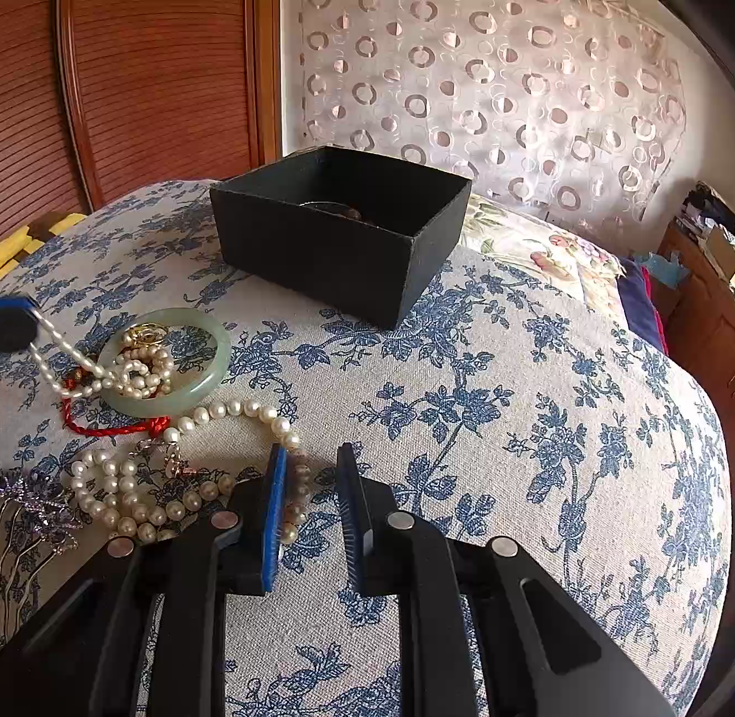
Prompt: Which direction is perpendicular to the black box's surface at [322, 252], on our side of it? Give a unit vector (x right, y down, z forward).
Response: [-0.48, 0.62, -0.62]

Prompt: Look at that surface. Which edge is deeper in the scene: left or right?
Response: The left edge.

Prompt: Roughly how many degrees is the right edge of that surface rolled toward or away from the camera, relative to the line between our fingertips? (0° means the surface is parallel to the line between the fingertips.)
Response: Toward the camera by 35 degrees.

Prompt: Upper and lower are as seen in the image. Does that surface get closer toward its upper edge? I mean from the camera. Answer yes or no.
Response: Yes.

